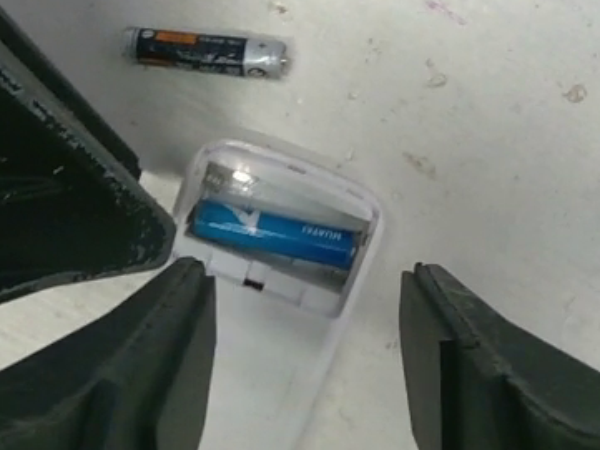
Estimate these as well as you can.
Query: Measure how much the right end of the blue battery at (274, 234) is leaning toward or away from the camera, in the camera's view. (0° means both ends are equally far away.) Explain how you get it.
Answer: Ends: right (355, 253); left (192, 215)
Axis, left to right (right, down, forward): (0.97, 0.22, -0.05)
Result: Toward by 5°
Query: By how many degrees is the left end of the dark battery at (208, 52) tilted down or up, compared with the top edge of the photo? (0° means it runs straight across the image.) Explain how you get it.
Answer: Ends: left (126, 44); right (287, 61)
Result: Up by 6°
